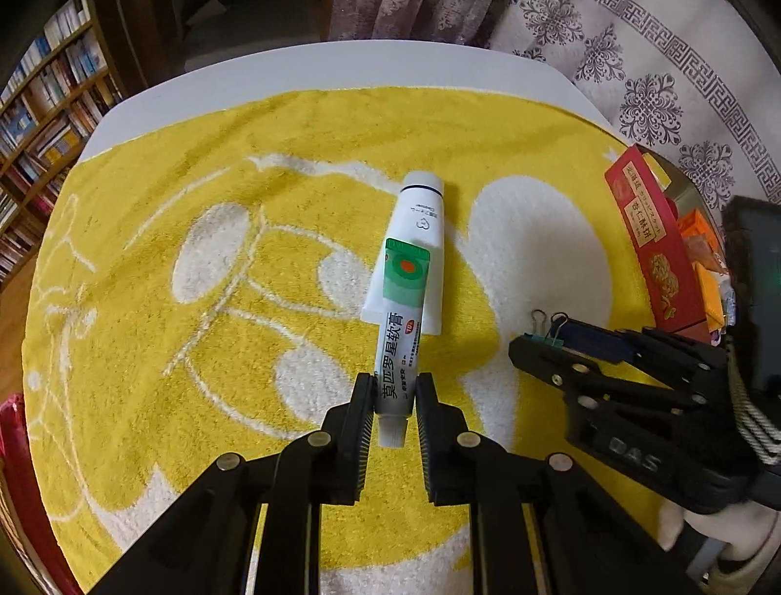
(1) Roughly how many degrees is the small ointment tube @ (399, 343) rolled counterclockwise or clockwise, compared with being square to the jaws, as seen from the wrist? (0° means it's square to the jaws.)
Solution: Clockwise by 5 degrees
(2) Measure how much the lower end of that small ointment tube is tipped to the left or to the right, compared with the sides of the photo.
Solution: To the left by 4 degrees
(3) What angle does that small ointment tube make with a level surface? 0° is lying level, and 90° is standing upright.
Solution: 1 degree
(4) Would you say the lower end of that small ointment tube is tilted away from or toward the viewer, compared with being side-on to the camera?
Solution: Toward the viewer
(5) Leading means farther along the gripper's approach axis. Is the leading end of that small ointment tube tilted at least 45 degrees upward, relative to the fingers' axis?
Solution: Yes
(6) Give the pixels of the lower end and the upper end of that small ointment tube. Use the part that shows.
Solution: (391, 447) and (407, 239)
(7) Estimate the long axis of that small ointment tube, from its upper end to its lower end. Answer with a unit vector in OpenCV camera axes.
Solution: x=-0.08, y=0.93, z=-0.35
